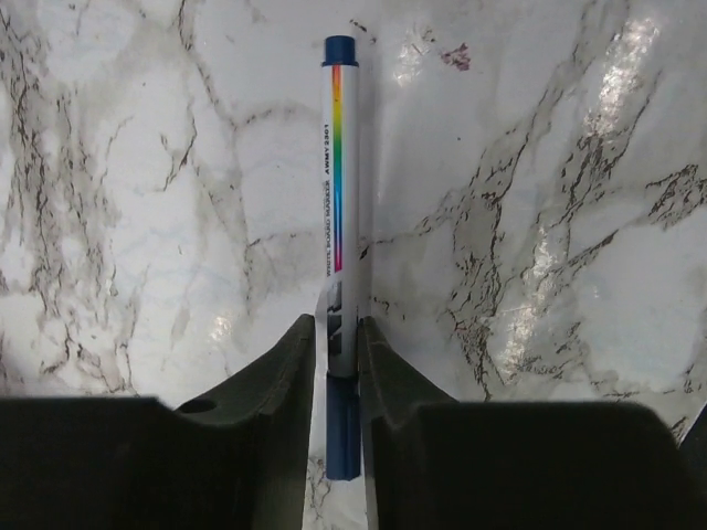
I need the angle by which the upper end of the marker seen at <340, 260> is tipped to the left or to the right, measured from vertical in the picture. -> 0 degrees.
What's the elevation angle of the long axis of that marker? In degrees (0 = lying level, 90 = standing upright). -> 5 degrees.
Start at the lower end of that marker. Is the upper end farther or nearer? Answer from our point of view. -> Nearer.
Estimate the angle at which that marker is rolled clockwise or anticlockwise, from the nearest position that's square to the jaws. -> 1 degree clockwise.
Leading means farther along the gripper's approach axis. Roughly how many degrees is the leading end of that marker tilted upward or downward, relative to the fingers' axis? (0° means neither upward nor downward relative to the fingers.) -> 51 degrees up.
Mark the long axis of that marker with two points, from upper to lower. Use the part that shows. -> <340, 35> and <341, 479>
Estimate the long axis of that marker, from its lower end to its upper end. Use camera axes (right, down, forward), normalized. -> [0.00, -0.98, -0.17]
